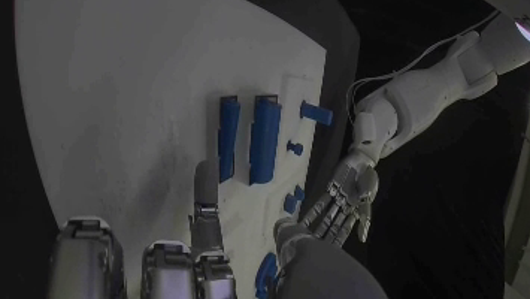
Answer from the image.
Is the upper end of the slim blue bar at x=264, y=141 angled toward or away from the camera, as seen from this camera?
Toward the camera
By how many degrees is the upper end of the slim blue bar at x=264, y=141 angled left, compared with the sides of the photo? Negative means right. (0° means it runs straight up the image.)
-6
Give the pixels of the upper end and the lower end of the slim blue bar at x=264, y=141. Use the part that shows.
x=268, y=96 and x=260, y=184
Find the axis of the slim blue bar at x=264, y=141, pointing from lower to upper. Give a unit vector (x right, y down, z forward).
[0.12, -0.95, -0.30]
